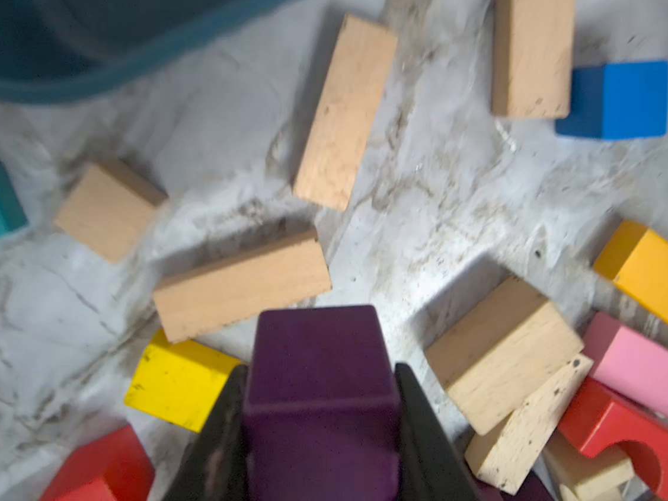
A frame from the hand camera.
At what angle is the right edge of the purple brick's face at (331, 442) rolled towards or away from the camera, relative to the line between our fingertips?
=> 6 degrees away from the camera
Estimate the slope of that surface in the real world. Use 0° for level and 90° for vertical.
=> 7 degrees
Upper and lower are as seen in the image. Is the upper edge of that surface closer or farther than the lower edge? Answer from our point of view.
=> closer
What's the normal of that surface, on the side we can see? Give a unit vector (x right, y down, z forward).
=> (0.11, 0.45, -0.88)
